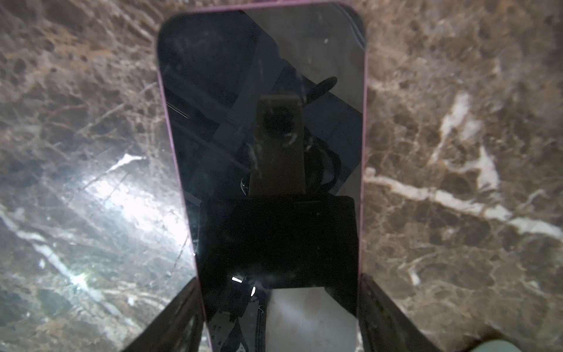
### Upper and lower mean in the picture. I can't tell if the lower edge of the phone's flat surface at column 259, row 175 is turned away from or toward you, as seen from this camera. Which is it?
Away.

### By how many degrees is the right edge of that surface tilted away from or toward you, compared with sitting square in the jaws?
0°.

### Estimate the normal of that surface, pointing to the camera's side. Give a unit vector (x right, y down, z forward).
(0.02, 0.25, -0.97)

